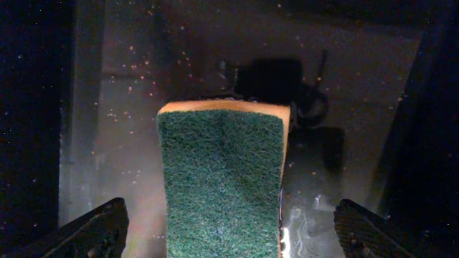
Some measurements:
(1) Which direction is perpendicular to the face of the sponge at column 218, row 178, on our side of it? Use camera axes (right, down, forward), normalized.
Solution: (-0.11, 0.19, -0.98)
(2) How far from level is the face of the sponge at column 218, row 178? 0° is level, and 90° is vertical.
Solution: 2°
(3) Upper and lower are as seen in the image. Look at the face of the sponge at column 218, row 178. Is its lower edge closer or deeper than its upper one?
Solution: Deeper
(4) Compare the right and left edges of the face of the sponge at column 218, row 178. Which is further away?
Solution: The left edge
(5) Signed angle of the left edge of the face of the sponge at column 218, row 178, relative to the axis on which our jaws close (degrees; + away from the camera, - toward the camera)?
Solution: 6
